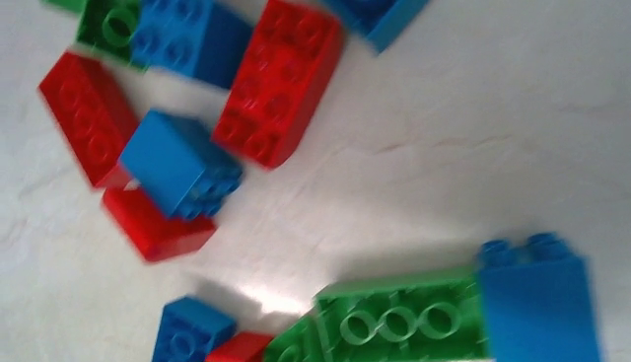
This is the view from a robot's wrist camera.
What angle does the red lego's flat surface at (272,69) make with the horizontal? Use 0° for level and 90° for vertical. 2 degrees.
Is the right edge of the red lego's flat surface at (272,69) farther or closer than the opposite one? Closer.
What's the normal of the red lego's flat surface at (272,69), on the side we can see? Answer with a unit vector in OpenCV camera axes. [-0.33, 0.03, -0.94]
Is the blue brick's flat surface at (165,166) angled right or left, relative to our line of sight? Left.
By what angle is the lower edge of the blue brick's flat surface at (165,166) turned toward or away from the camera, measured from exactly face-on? 0 degrees.
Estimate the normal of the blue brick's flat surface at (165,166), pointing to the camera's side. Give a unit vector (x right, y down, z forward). [-0.36, 0.01, -0.93]
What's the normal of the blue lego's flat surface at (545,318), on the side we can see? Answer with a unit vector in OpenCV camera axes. [-0.36, 0.01, -0.93]
